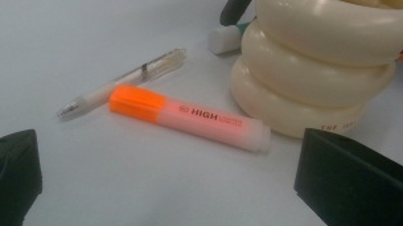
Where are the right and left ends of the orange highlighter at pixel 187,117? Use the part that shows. 270,141 and 111,94
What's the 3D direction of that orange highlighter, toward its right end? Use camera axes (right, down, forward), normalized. (0.96, 0.29, -0.02)
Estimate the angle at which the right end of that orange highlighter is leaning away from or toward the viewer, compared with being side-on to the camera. 4 degrees toward
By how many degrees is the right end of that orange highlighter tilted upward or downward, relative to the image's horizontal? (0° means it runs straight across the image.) 17 degrees down
